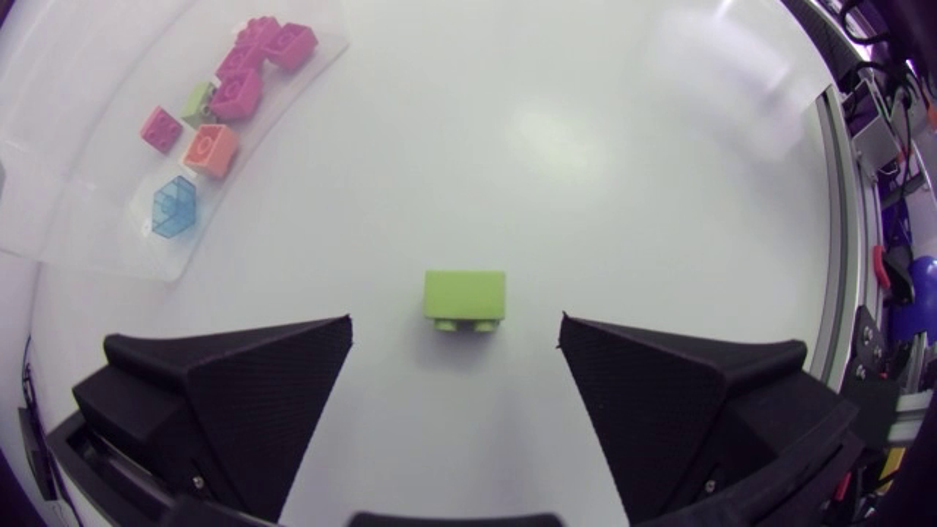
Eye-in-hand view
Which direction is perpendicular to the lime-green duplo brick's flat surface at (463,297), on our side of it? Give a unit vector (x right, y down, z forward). x=-0.01, y=-0.21, z=-0.98
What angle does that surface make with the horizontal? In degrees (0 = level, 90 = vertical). 1°
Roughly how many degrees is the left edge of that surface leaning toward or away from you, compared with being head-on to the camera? 1° away
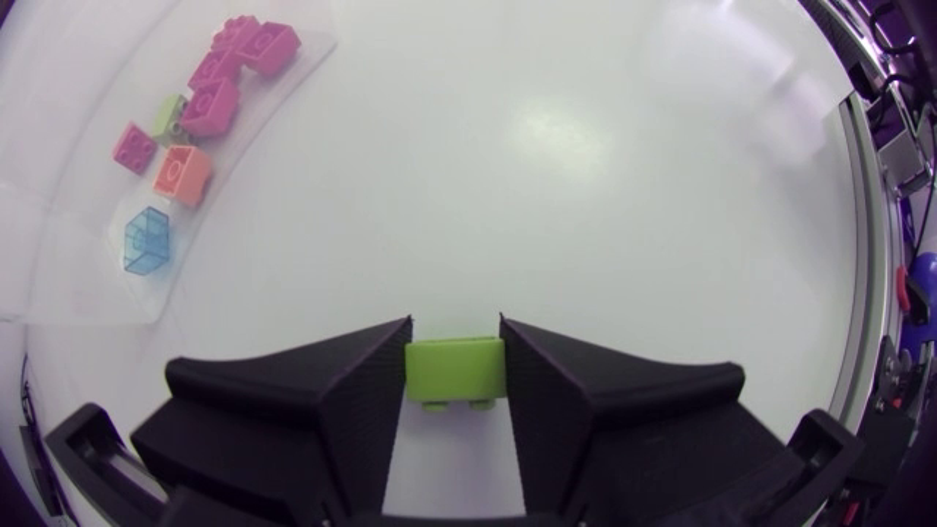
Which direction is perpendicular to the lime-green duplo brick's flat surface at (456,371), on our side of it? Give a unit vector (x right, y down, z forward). x=-0.02, y=-0.05, z=-1.00
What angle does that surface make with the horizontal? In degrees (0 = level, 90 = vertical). 8°
